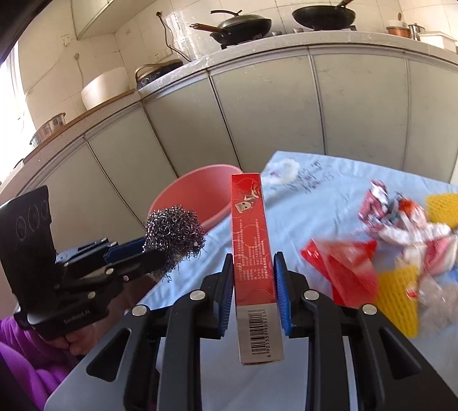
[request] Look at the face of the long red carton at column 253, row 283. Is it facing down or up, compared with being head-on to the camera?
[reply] up
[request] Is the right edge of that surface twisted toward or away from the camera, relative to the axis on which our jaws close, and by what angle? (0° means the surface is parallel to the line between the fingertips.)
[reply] away by 1°
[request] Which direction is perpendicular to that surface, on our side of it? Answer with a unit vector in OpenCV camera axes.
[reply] x=-0.09, y=-0.62, z=-0.78
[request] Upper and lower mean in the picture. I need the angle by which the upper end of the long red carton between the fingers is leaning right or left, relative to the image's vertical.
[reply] left by 6°
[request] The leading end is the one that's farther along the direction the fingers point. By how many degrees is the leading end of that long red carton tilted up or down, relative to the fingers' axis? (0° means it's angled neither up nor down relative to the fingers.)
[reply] up by 38°
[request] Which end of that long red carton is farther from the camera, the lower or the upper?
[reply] upper
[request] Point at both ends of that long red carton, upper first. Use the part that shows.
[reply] column 243, row 173 and column 263, row 362
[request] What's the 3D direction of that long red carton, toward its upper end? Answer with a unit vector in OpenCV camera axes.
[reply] x=-0.03, y=-0.79, z=0.62
